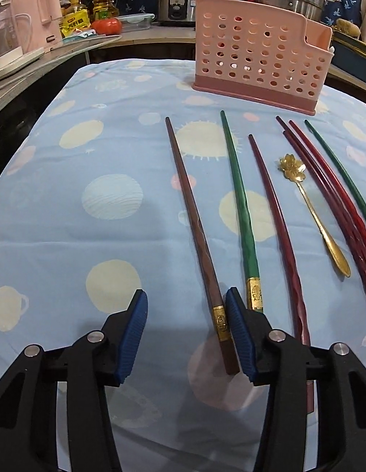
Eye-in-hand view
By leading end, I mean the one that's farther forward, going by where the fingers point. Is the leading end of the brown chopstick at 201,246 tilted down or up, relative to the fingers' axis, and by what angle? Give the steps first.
Ends: upper 166,117; lower 233,375
Axis, lower to upper (right, down, forward): x=-0.18, y=-0.84, z=0.50
Fingers: x=0.00, y=-0.27, z=0.96
Result: 44° up
